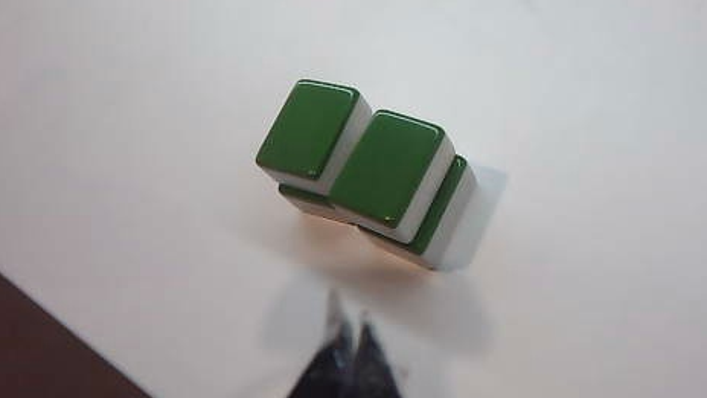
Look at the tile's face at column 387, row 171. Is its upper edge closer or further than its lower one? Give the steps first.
Normal (right, down, forward): [-0.38, -0.40, -0.84]
Result: further
